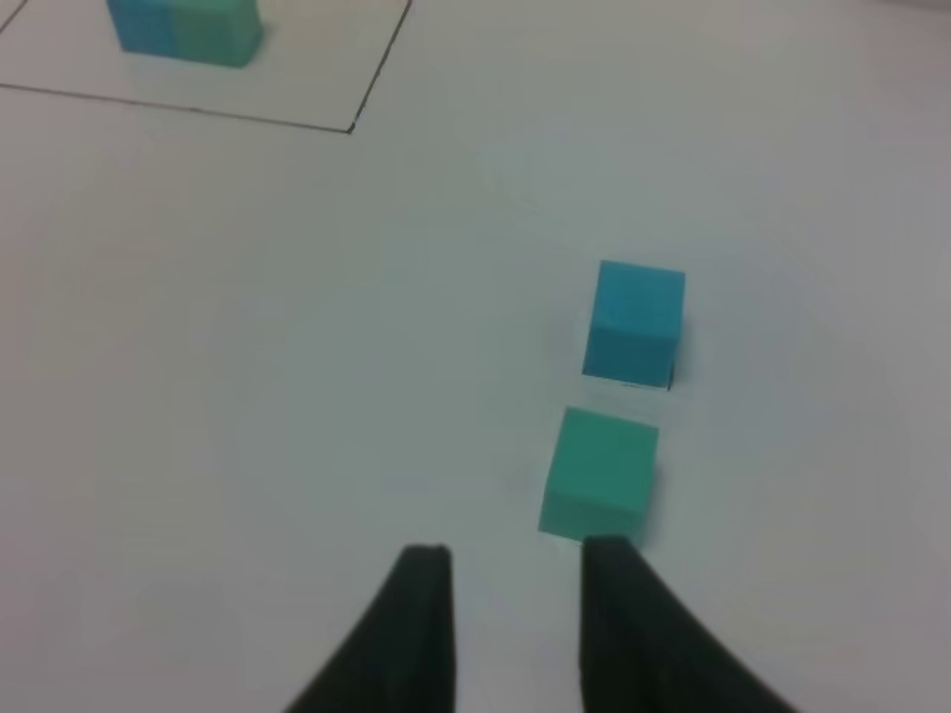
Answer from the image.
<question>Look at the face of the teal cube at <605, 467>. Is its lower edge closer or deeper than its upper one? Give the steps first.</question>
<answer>Normal (right, down, forward): (-0.02, -0.58, -0.81)
Result: closer</answer>
